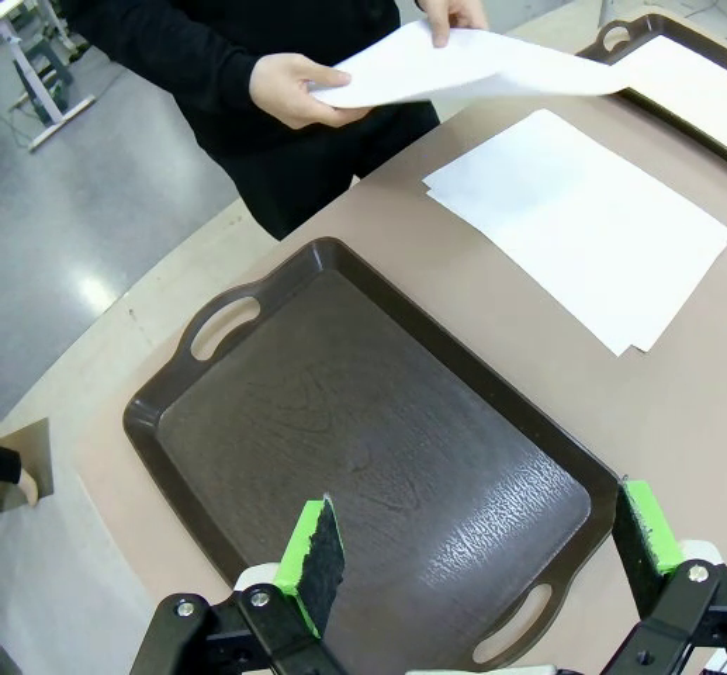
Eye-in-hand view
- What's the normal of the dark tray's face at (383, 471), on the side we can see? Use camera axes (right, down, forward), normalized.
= (-0.18, -0.44, -0.88)
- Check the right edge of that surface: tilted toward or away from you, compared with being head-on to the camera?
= Toward
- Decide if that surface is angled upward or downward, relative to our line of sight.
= Up
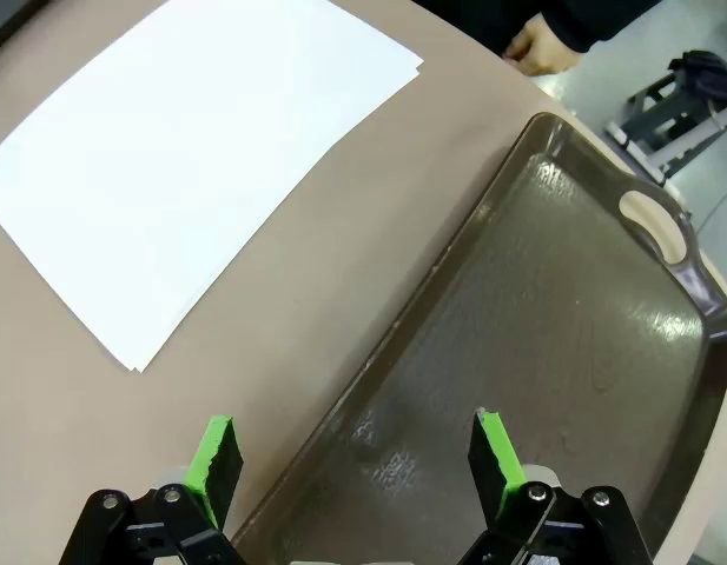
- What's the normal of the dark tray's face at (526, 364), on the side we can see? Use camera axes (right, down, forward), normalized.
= (0.17, -0.21, -0.96)
